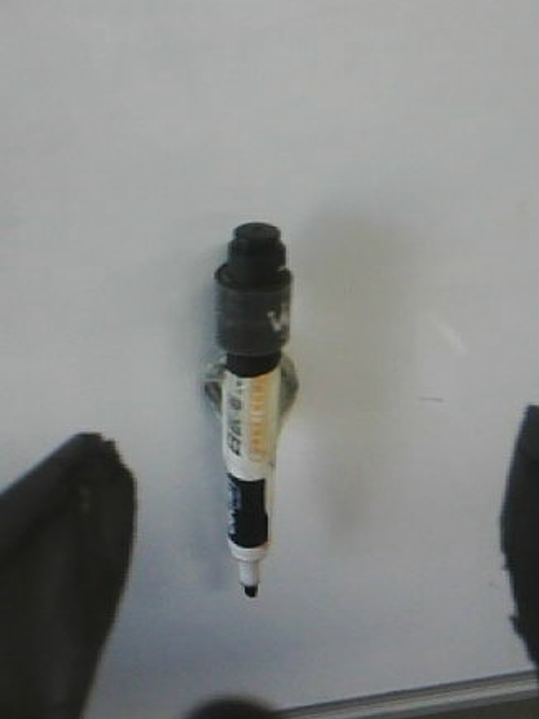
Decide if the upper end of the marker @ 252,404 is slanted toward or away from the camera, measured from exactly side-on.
Toward
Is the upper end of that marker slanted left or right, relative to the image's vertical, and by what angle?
2 deg right
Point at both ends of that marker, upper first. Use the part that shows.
257,223 and 247,595
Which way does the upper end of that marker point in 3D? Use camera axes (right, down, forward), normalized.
(0.03, -0.85, -0.53)
